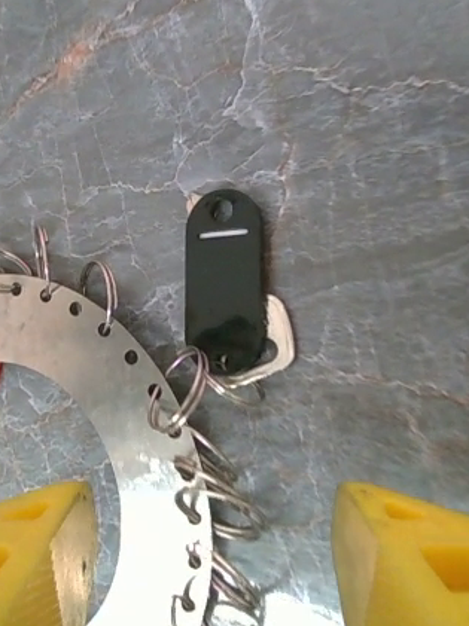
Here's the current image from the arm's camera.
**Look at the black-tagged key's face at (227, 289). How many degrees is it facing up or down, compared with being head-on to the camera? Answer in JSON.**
{"direction": "up", "degrees": 6}

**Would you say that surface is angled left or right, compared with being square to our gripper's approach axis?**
Left

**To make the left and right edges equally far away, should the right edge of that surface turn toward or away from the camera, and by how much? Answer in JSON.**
{"turn": "away", "degrees": 26}

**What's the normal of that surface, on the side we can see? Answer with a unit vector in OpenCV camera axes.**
[-0.43, -0.06, -0.90]

